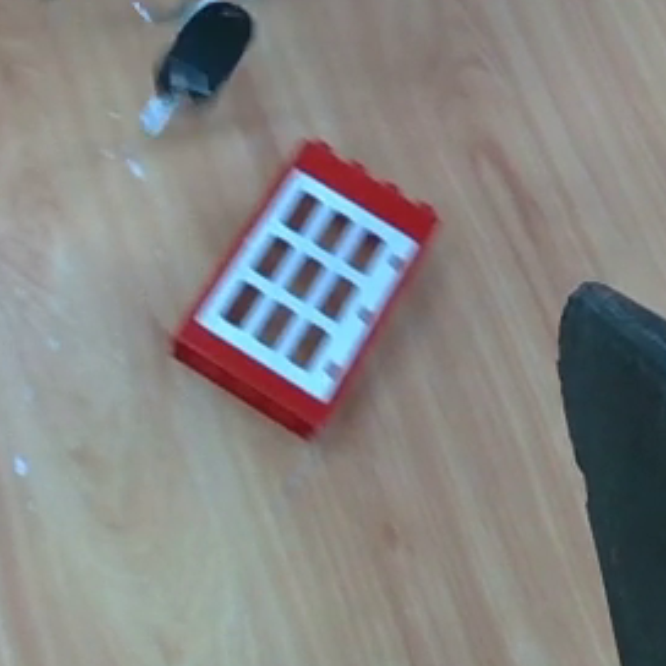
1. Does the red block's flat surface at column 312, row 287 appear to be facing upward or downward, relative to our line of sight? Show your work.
Normal (right, down, forward): x=0.17, y=-0.24, z=-0.95
Result: up
